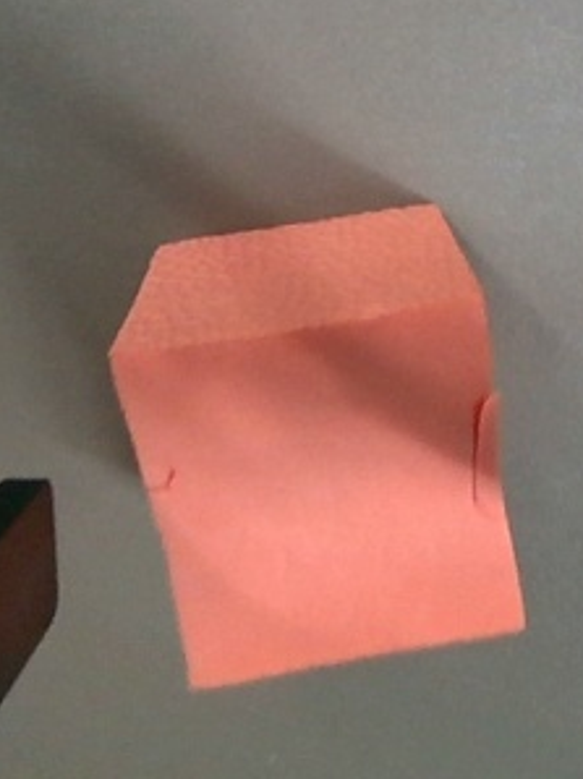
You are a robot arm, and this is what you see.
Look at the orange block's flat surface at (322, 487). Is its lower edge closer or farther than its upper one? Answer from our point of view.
farther

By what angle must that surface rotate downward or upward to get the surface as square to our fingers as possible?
turn it 5 degrees upward

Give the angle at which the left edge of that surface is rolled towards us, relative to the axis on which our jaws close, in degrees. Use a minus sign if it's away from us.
6

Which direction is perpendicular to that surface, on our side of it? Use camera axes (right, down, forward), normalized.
(-0.02, 0.39, -0.92)

